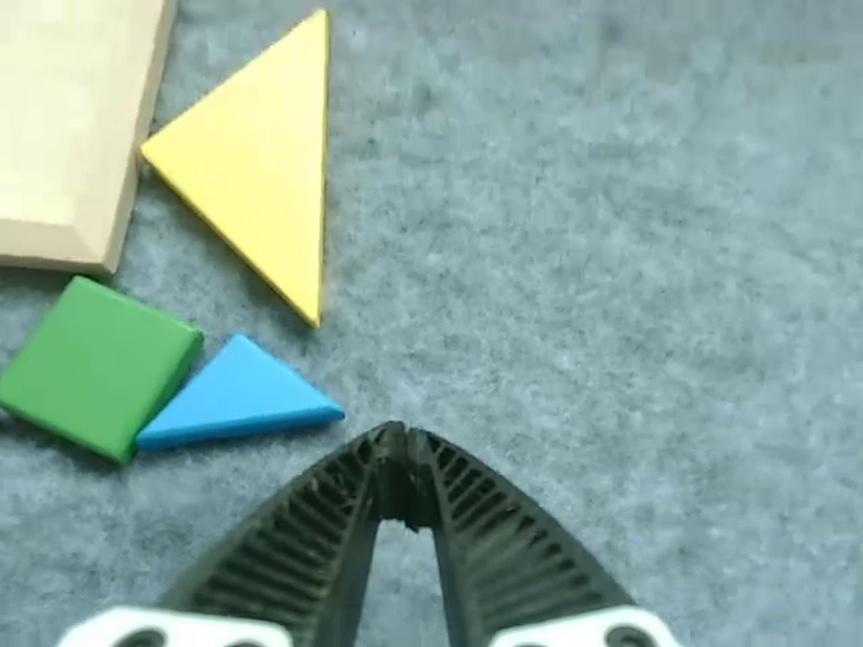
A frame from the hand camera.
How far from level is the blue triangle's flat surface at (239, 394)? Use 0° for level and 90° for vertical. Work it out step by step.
Normal (right, down, forward): x=0.09, y=-0.34, z=-0.94
Up: x=0.10, y=-0.27, z=-0.96
Result: 4 degrees
